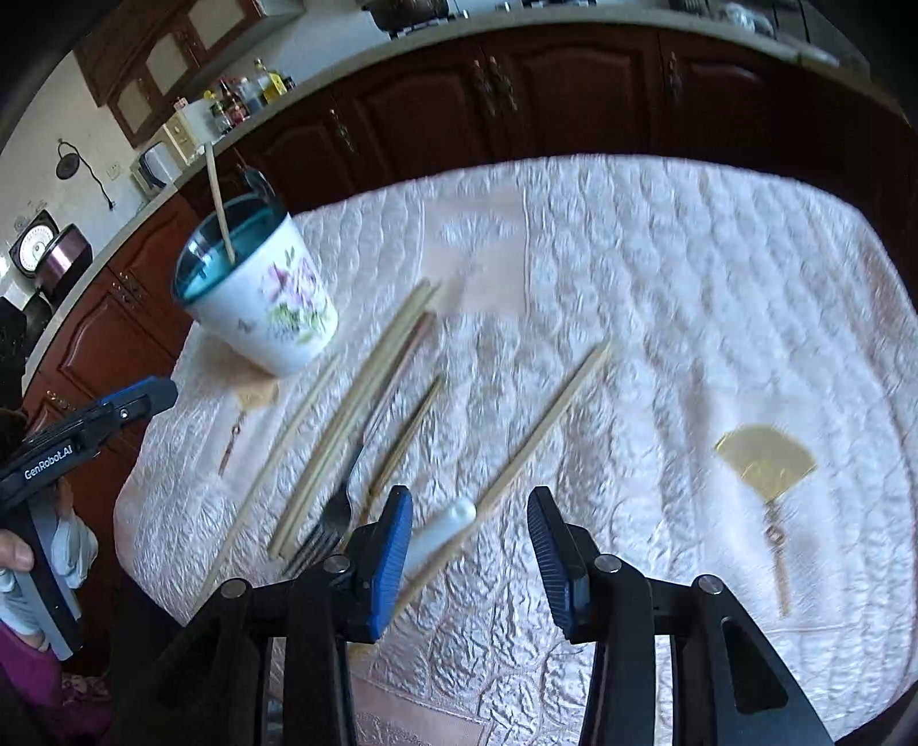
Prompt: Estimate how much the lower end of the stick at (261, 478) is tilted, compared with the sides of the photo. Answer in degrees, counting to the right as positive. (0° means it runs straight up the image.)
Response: -30

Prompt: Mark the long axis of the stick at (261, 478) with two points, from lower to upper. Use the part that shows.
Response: (197, 608) and (341, 355)

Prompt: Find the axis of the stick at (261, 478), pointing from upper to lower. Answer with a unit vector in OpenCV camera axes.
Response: x=-0.43, y=0.77, z=-0.46

